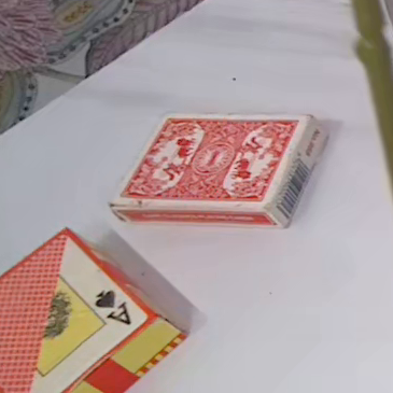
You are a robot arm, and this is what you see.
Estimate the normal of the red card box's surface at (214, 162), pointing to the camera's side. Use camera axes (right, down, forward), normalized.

x=-0.51, y=-0.58, z=-0.63

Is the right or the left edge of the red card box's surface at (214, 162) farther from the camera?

the left edge

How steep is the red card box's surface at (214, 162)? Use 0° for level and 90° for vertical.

1 degree

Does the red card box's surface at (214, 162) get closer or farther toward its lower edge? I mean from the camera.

closer

